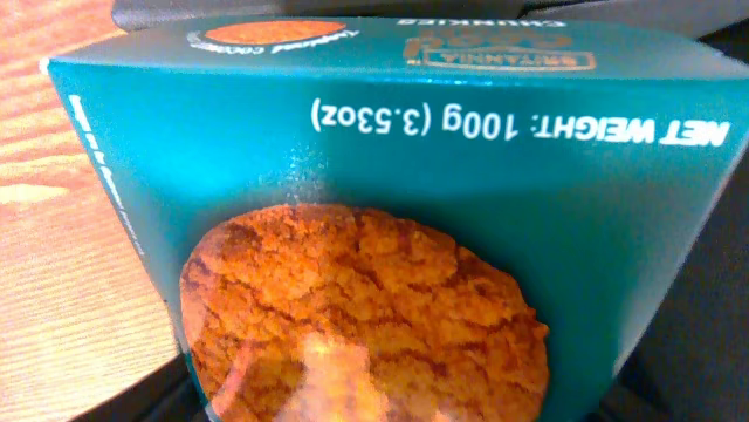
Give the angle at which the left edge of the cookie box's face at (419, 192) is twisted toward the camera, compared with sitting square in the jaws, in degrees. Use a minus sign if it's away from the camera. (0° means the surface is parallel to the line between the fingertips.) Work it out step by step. Normal (right, down, forward): [-0.12, 0.46, -0.88]
Line between the fingertips: [1.00, 0.01, -0.01]
Result: -6
